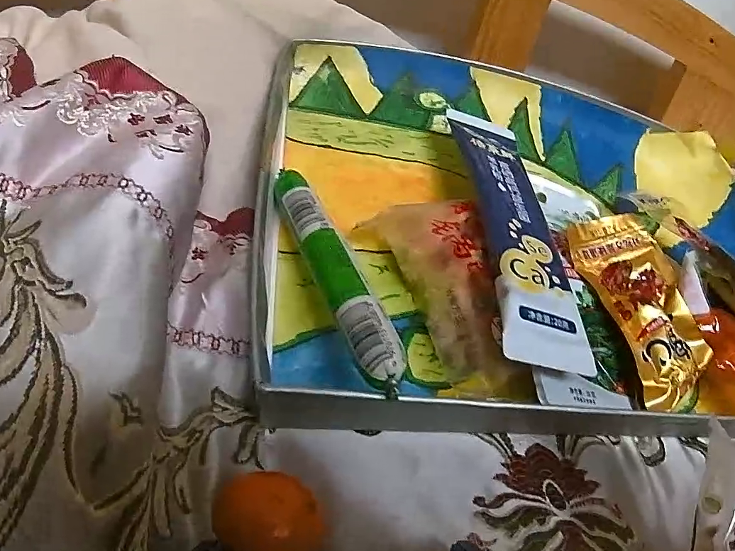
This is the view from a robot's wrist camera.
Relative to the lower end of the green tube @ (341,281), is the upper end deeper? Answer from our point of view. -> Yes
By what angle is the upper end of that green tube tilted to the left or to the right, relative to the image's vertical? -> To the left by 28°
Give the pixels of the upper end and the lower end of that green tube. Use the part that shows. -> (281,171) and (399,393)
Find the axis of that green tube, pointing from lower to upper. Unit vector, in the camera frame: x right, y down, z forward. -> [-0.36, -0.62, 0.70]
